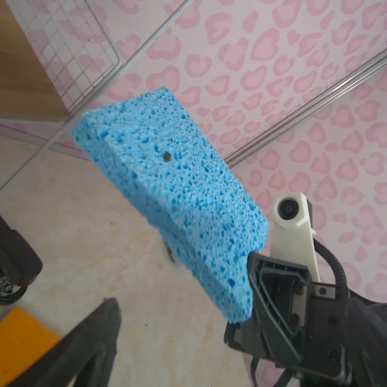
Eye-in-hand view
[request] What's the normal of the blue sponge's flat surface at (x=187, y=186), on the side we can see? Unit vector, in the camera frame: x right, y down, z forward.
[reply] (0.66, -0.42, -0.62)
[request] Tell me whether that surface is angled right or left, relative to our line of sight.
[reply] Right
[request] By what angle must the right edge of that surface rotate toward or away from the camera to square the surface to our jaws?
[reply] Turn it 48 degrees toward the camera
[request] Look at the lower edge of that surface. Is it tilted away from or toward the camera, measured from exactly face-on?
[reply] Toward
